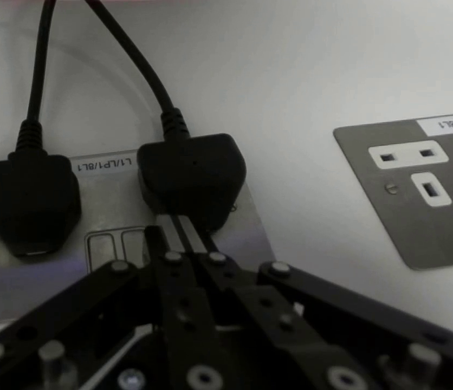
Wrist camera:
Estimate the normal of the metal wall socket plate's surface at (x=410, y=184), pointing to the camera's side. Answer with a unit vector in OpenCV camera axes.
x=0.24, y=-0.50, z=-0.83
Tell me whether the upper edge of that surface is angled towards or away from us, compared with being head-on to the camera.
away
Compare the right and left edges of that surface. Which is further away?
right
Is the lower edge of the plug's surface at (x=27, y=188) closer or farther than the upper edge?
closer
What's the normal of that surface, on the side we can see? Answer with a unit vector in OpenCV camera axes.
x=0.26, y=-0.53, z=-0.81
